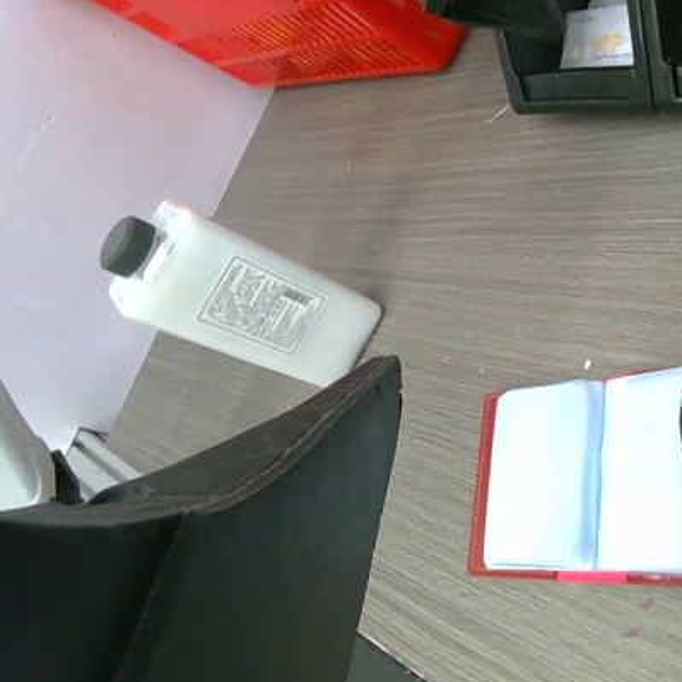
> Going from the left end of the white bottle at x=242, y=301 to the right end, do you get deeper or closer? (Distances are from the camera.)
Deeper.
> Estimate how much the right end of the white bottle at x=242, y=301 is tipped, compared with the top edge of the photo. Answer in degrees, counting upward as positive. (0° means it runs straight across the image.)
-22
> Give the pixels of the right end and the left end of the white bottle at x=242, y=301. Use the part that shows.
x=364, y=350 and x=103, y=244
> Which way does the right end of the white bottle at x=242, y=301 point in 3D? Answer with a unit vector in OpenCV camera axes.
[0.78, 0.34, 0.53]
